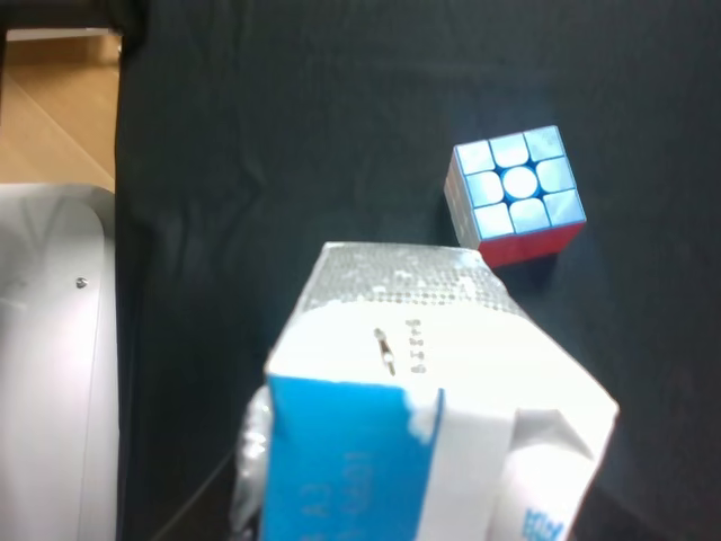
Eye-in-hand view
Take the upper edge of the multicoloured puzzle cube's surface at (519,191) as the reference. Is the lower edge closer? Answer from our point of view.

yes

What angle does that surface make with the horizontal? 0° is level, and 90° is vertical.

4°

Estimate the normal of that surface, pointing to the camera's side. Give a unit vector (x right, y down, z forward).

[-0.04, -0.25, -0.97]

